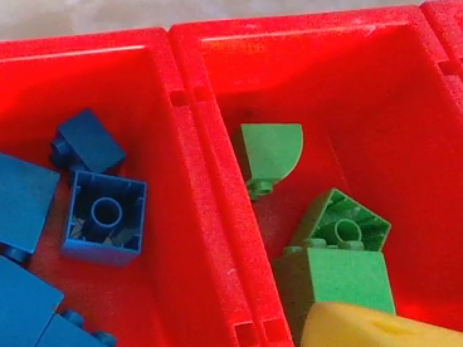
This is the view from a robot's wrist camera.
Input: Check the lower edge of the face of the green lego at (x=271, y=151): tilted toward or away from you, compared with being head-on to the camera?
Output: toward me
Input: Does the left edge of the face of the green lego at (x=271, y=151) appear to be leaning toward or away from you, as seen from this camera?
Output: toward me
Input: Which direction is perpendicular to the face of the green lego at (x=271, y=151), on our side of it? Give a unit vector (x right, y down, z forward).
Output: [0.38, -0.35, -0.86]
